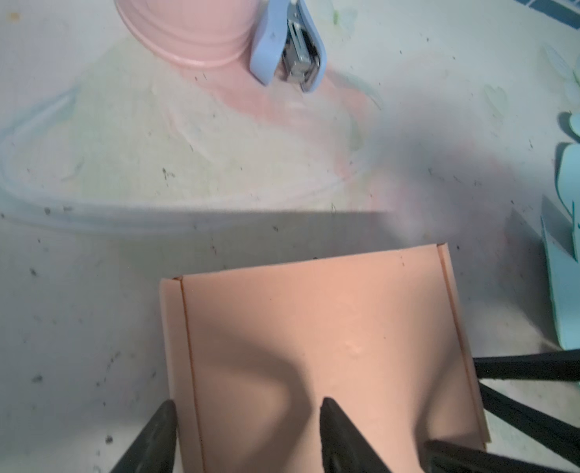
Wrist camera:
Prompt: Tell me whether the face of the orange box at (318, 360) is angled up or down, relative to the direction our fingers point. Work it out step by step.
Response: Normal (right, down, forward): (0.49, -0.26, -0.83)
Fingers: (-0.16, -0.38, 0.91)
Result: Up.

